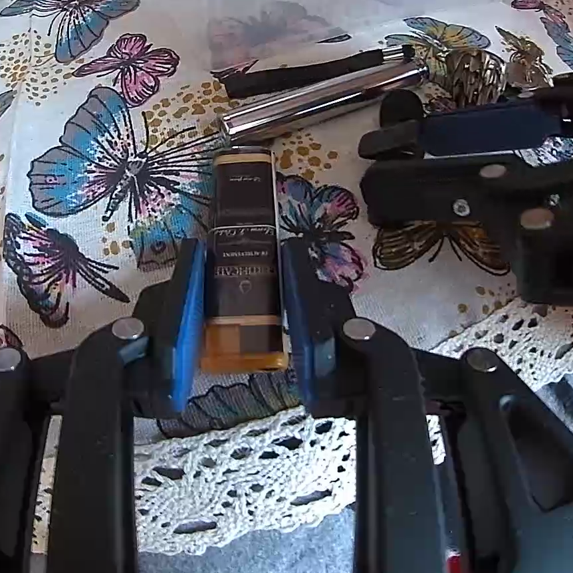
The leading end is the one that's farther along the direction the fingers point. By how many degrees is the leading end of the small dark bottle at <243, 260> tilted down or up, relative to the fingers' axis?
35° up

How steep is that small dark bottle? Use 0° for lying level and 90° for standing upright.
1°

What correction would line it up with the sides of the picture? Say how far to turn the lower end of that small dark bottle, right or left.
0°

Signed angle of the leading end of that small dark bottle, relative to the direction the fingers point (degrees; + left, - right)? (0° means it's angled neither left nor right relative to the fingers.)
0

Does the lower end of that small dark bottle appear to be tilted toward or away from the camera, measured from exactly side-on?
Toward

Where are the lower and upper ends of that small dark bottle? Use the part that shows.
<243, 372> and <243, 146>

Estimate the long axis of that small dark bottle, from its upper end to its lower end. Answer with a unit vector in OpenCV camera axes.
[0.05, 0.94, -0.34]

